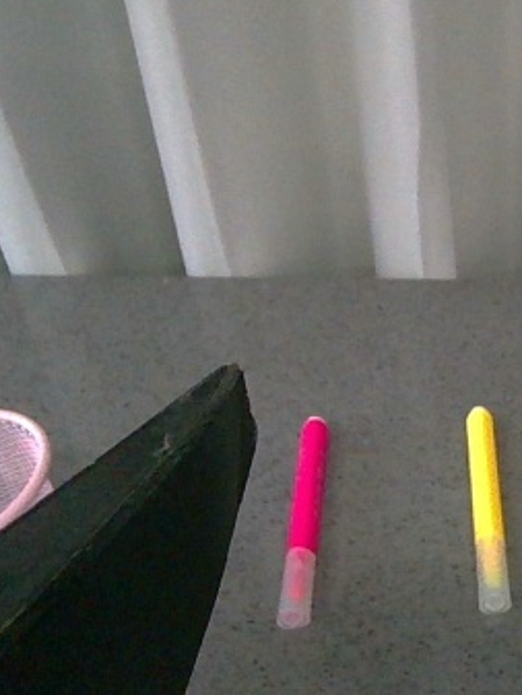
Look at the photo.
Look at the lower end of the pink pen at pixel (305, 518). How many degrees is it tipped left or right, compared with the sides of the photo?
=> Left by 7°
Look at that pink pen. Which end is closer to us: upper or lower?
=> Lower
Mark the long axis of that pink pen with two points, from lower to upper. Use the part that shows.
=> (292, 628) and (317, 417)
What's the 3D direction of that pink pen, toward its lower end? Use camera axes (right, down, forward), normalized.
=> x=-0.13, y=0.67, z=-0.73
